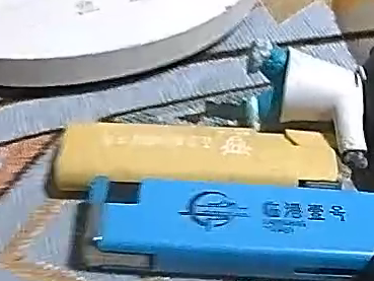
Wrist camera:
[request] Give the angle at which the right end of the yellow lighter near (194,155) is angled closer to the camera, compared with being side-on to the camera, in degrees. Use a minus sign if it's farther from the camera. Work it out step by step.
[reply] Ends: right (340,163); left (49,150)
Axis, left to right (right, down, forward): x=1.00, y=0.04, z=-0.02
Result: 1
